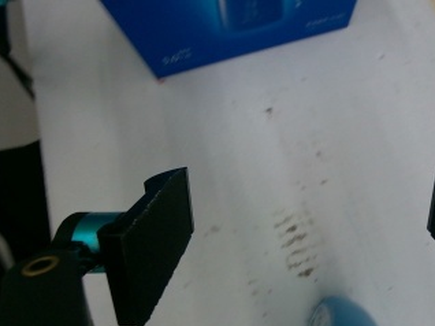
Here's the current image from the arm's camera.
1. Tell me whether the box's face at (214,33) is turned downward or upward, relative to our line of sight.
Down.
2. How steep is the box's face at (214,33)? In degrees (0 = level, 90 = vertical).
90 degrees.
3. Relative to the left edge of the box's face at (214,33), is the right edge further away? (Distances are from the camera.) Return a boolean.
True
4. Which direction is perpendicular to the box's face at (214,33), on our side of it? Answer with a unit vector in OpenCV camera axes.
(0.24, 0.92, -0.31)
